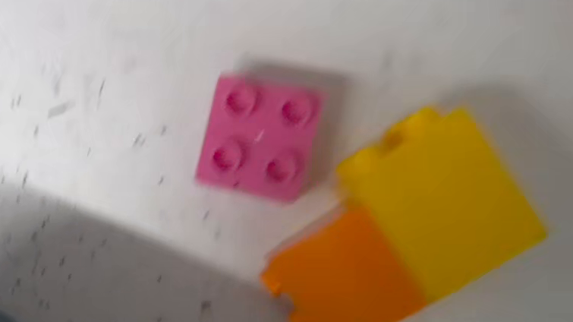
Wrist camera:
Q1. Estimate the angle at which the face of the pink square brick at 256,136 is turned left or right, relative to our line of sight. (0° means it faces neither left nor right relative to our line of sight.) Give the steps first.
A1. Normal (right, down, forward): x=0.08, y=-0.05, z=-1.00
Result: 2° right

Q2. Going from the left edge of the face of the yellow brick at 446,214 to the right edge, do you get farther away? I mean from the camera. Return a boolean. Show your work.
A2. Normal (right, down, forward): x=0.08, y=-0.10, z=-0.99
Result: True

